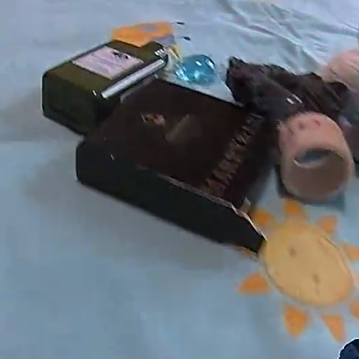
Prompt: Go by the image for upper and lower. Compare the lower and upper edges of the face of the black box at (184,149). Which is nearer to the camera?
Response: Lower

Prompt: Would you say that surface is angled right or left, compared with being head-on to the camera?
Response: Right

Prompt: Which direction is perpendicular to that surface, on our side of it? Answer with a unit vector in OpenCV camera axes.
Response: x=0.13, y=-0.73, z=-0.67

